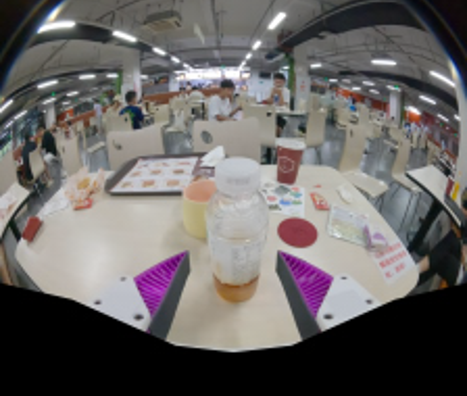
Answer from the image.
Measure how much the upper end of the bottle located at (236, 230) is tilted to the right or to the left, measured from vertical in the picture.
2° right
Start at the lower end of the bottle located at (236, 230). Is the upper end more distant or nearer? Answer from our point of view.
nearer
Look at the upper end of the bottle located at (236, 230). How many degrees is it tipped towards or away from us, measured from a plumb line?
10° away
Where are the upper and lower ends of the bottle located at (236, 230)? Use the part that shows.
(238, 159) and (233, 301)
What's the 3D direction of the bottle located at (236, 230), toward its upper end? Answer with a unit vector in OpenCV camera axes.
[0.02, -0.91, -0.40]
